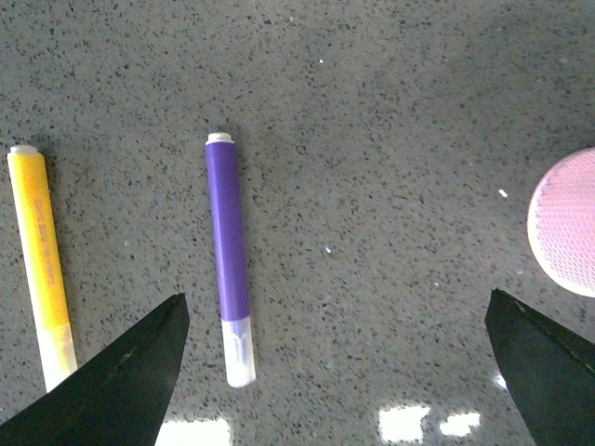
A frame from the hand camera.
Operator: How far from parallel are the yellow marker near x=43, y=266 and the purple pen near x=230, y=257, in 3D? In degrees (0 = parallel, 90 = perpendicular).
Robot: 1 deg
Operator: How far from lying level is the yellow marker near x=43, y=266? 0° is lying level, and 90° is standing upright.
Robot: 1 deg
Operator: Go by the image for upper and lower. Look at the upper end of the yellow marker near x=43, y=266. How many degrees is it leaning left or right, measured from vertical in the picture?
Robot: 8 deg left
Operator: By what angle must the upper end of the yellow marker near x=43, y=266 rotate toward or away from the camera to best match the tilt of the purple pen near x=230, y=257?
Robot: 0 deg
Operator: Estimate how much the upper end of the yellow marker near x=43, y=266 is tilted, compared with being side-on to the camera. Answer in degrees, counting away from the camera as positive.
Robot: -3
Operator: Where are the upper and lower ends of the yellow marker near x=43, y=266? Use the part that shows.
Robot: x=25, y=145 and x=61, y=387
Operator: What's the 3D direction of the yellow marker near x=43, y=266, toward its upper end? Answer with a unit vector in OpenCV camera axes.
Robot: x=-0.12, y=-0.99, z=-0.02
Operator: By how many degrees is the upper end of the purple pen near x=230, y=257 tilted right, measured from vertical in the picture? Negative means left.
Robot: -6
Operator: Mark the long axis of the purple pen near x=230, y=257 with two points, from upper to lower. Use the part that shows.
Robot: x=217, y=133 and x=244, y=386
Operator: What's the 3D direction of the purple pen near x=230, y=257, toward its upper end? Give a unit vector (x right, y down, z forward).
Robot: x=-0.10, y=-1.00, z=-0.01
